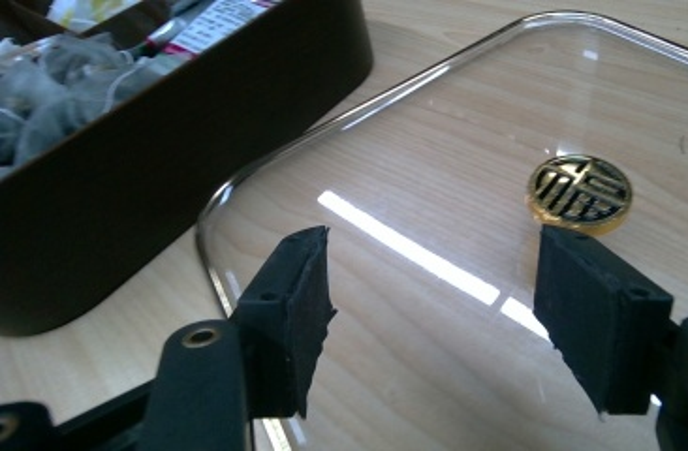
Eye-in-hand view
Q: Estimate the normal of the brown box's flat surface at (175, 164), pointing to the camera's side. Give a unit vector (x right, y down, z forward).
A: x=0.70, y=0.43, z=-0.57
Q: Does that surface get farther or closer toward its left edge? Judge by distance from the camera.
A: Closer
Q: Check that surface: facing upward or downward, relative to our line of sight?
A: Down
